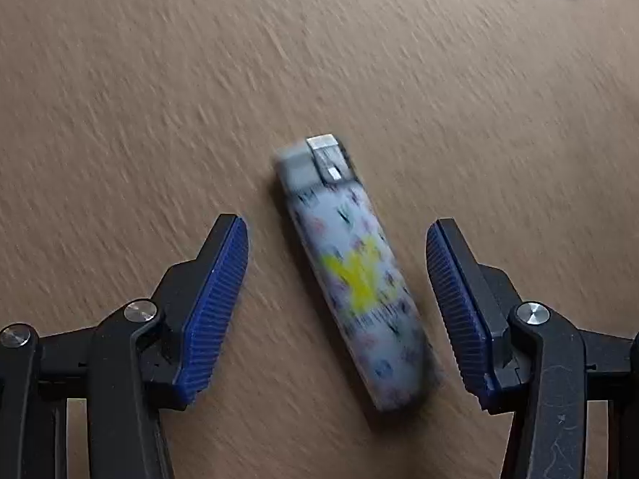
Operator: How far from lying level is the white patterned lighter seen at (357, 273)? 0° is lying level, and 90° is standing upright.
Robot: 2°
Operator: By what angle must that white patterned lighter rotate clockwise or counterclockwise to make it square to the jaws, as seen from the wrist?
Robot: turn it 25° CW
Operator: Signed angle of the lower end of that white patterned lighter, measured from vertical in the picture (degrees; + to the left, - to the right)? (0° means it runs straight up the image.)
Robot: -22
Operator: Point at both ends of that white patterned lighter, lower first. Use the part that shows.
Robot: (410, 403) and (305, 139)
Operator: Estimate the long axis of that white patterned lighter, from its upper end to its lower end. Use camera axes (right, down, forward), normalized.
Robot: x=0.35, y=0.93, z=-0.07
